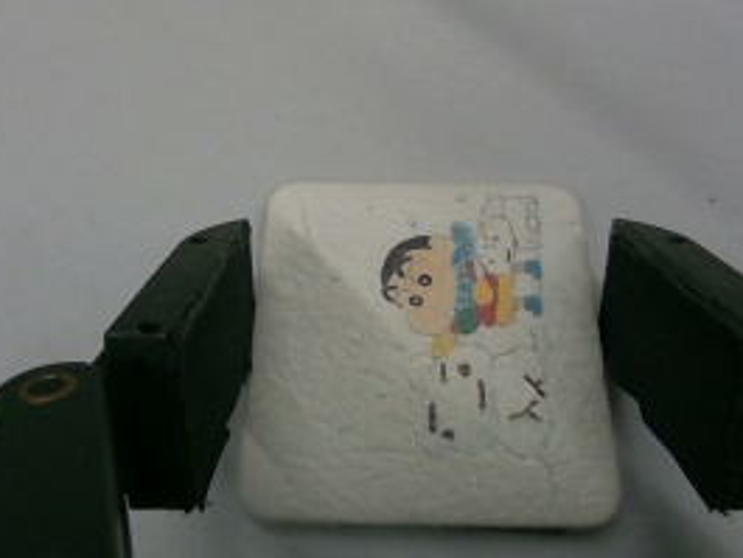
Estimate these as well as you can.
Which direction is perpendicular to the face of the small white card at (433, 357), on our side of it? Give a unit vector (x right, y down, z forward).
(-0.03, -0.33, -0.94)
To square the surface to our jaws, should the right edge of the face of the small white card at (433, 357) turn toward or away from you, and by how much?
Turn it 2 degrees away from me
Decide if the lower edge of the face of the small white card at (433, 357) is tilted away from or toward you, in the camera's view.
Toward
